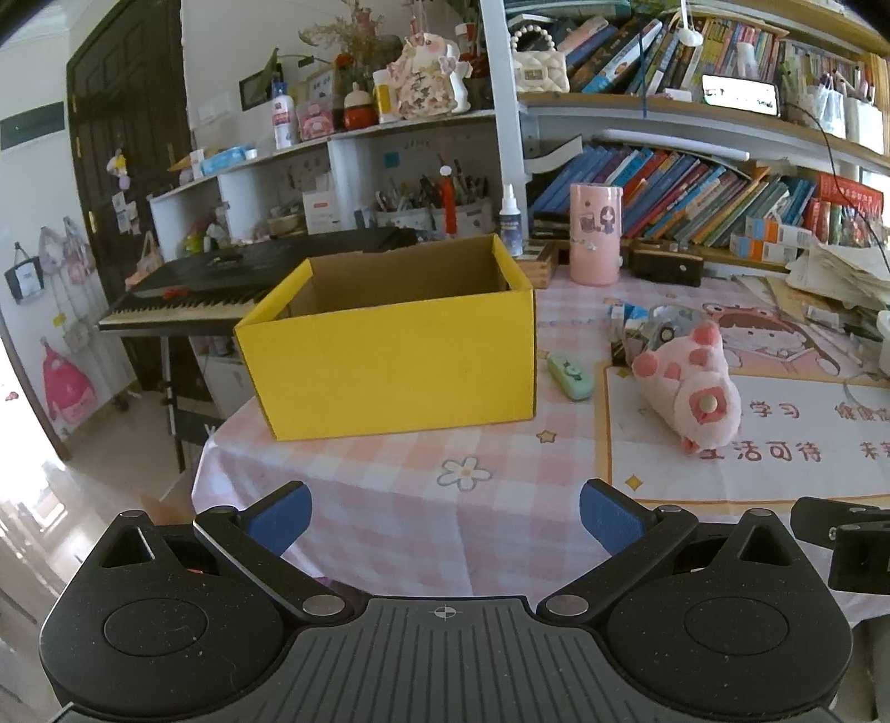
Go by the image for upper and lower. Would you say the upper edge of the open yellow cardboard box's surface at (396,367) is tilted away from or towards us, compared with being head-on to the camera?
towards
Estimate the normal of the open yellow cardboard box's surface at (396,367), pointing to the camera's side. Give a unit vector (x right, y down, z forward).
(0.05, 0.48, -0.88)
